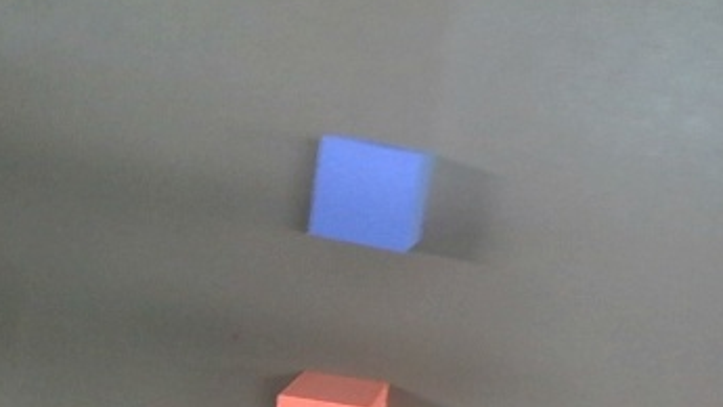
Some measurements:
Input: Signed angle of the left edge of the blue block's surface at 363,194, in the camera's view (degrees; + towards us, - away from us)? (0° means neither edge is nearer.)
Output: -14
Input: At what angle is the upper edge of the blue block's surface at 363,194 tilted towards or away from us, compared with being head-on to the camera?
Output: 6 degrees towards us
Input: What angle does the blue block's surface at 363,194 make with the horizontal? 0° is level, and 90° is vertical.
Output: 2 degrees
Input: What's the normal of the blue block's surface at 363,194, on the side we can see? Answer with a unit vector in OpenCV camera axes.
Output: (-0.24, 0.11, -0.96)
